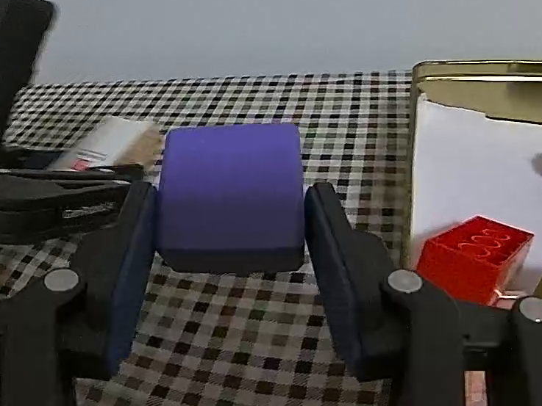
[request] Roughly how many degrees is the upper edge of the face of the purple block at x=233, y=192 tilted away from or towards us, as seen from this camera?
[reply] 16 deg away
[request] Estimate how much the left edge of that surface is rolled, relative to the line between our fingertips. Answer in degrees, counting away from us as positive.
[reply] 6
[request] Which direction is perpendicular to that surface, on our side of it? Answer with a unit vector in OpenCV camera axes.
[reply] x=-0.02, y=-0.25, z=-0.97
